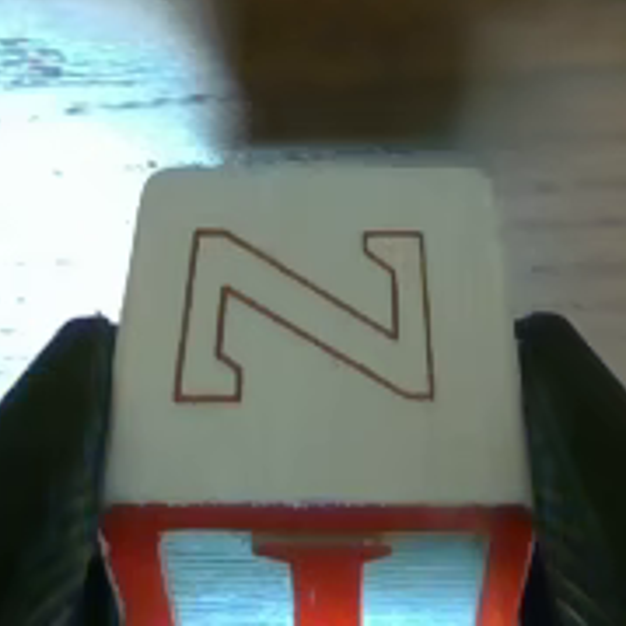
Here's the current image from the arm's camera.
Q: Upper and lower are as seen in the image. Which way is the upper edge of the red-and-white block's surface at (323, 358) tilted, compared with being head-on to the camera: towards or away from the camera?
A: Away
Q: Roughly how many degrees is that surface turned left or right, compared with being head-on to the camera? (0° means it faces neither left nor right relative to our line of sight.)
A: 0 deg
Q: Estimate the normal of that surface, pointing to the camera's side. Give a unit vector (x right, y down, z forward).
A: [0.00, -0.51, -0.86]
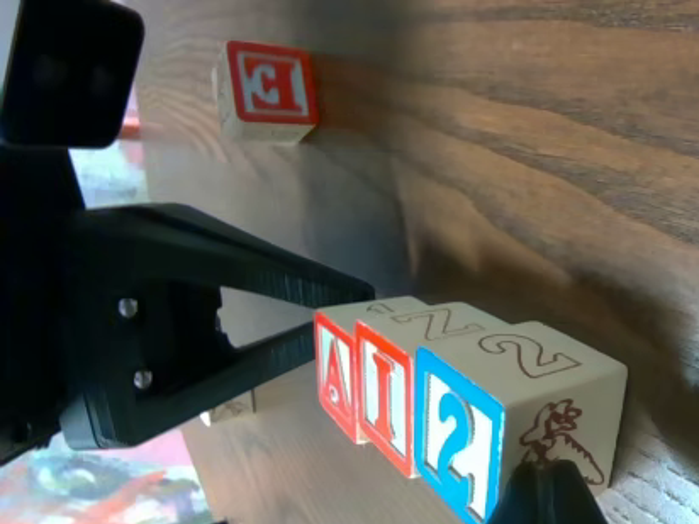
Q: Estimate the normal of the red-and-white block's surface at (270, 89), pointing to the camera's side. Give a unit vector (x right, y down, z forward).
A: [0.36, -0.12, -0.93]
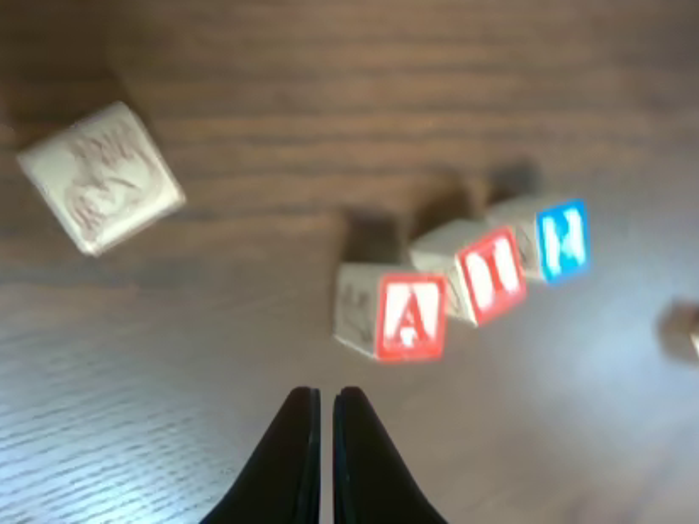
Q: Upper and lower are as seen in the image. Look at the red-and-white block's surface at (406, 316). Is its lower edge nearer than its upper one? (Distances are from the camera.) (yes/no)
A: No
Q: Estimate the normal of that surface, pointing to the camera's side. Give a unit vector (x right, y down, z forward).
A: [0.52, 0.14, -0.84]
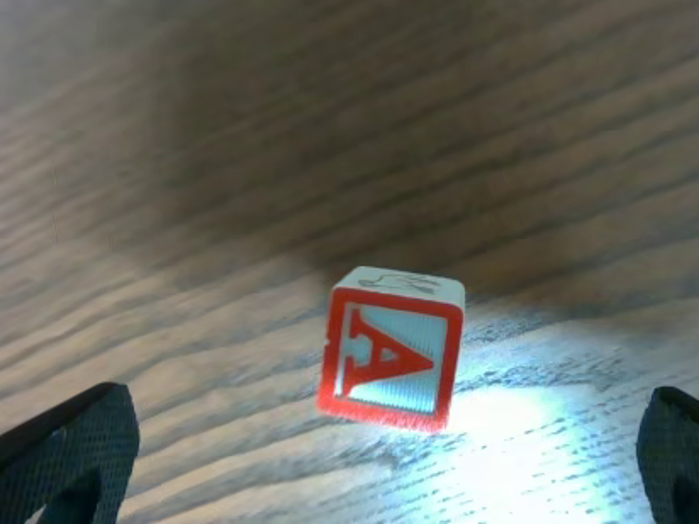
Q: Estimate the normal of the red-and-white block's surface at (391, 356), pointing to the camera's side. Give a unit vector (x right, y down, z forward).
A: [-0.19, 0.13, -0.97]
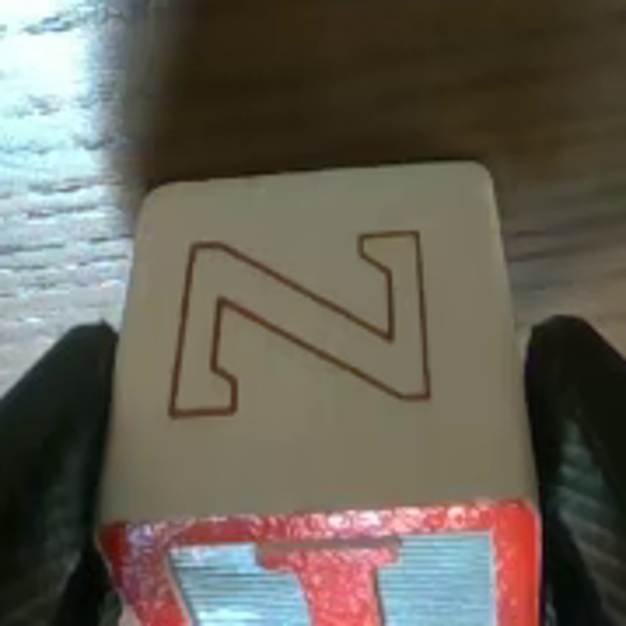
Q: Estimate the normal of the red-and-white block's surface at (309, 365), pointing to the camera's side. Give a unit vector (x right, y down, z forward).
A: [-0.10, -0.45, -0.89]
